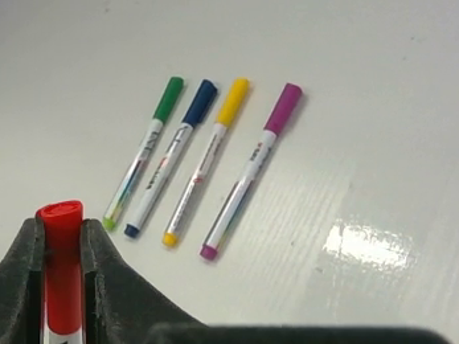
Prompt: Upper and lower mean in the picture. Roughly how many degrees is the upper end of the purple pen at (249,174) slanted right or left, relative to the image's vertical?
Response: Right by 27°

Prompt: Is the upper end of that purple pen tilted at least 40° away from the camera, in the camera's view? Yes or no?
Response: No

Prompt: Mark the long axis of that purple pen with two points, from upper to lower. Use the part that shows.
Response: (295,85) and (205,258)

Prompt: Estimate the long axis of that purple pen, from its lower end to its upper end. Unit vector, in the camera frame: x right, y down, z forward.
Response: [0.43, -0.85, 0.29]

